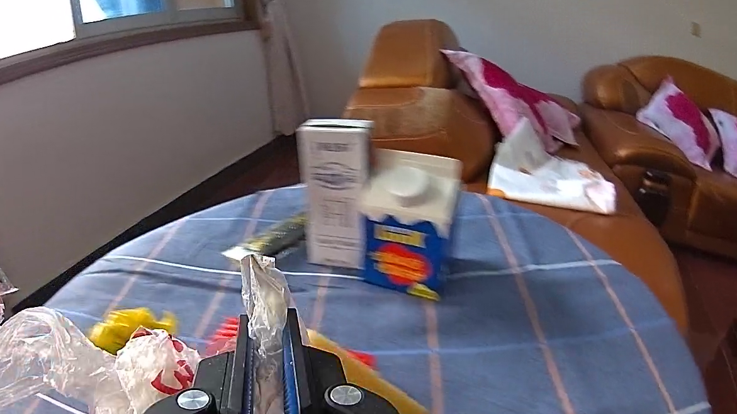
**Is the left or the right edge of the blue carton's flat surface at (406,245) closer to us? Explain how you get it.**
Normal (right, down, forward): x=-0.34, y=0.39, z=-0.86
Result: The right edge

